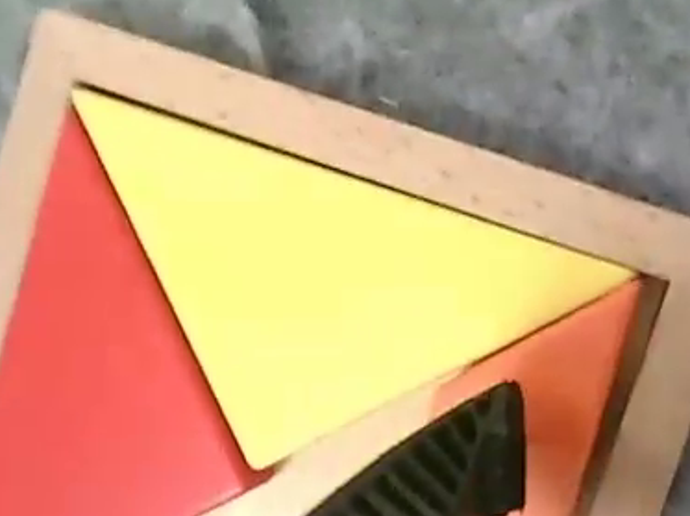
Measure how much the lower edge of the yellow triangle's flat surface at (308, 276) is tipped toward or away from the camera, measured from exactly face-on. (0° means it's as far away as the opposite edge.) away from the camera by 5 deg
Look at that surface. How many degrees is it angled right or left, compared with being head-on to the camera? left by 28 deg
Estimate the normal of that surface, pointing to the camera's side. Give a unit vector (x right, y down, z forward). [-0.44, 0.05, -0.90]
